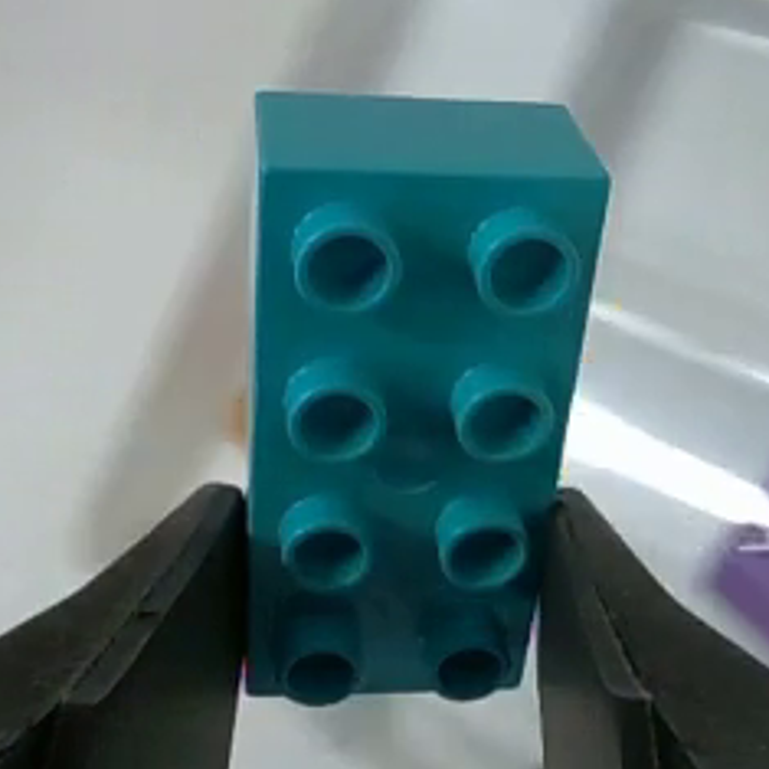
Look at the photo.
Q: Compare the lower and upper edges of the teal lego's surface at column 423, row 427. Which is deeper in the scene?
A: lower
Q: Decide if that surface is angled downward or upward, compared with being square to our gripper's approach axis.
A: up
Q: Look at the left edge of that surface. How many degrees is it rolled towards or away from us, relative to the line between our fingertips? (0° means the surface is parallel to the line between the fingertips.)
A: towards by 5°
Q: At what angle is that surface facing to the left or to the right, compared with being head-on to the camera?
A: right by 4°
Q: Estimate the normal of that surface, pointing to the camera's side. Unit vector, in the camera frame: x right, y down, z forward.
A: (0.04, 0.53, -0.85)
